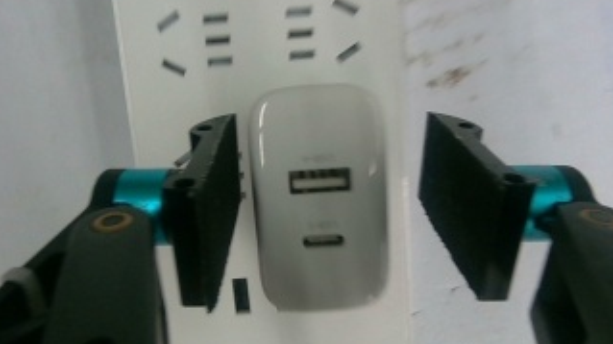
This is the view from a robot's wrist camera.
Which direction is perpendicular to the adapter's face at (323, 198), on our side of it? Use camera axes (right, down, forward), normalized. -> [0.02, 0.11, -0.99]
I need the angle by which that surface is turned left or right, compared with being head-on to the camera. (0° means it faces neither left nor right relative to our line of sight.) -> 4 degrees right
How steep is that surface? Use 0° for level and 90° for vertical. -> 3 degrees
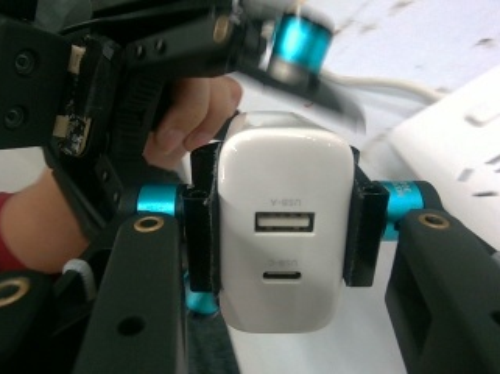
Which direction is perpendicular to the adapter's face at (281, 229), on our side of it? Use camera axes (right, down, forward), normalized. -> [0.00, 0.28, -0.96]
